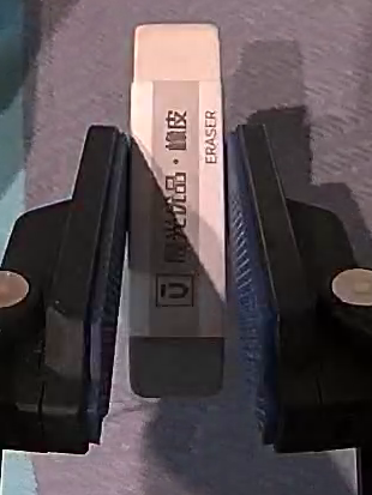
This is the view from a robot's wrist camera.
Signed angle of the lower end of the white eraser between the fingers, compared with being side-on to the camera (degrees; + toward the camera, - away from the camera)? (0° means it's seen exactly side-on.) 6
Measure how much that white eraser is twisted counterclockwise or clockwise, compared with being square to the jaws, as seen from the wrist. 1 degree counterclockwise
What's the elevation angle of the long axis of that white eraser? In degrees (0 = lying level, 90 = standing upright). 11 degrees
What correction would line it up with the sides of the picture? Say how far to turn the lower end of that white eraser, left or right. 0 degrees
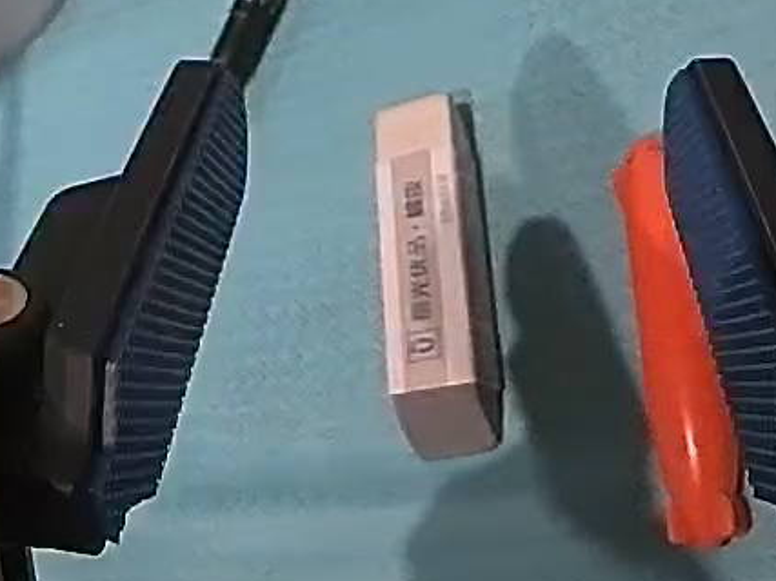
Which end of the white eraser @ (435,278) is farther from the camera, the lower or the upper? The upper end
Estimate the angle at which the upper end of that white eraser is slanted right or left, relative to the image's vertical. 5 degrees left
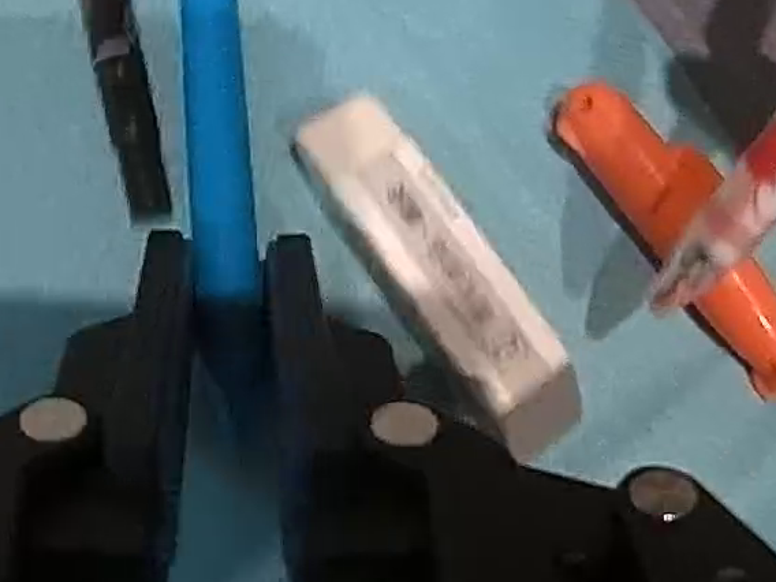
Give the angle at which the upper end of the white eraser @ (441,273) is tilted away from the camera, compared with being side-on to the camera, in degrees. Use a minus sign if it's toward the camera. 5
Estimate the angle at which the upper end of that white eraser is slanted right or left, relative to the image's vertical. 35 degrees left
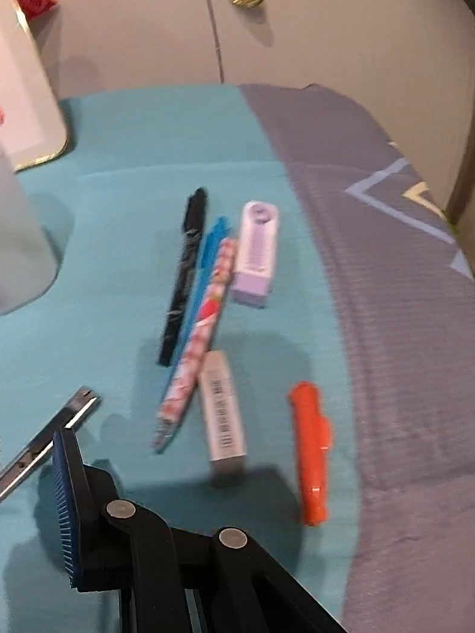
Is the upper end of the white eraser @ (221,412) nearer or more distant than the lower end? More distant
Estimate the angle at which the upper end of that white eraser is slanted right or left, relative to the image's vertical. 9 degrees left
